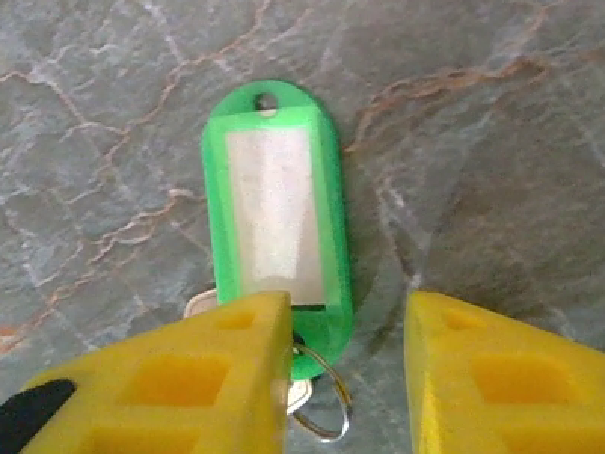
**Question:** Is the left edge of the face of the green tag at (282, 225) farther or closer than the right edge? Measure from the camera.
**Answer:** Farther.

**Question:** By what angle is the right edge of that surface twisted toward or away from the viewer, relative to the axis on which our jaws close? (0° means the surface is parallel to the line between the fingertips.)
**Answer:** 13 deg toward.

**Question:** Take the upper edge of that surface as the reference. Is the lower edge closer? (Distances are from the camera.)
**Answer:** No.

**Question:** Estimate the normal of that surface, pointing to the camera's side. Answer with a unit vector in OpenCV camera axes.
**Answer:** x=-0.29, y=0.34, z=-0.89

